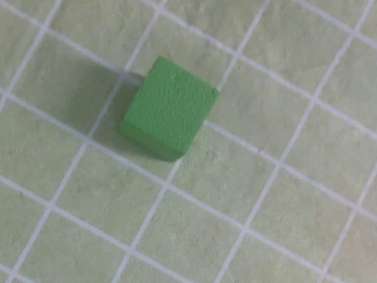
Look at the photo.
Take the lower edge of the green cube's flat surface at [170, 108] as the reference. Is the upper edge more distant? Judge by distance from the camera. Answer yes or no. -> yes
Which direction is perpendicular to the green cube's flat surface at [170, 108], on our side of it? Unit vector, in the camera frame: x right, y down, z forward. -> (0.21, -0.16, -0.96)
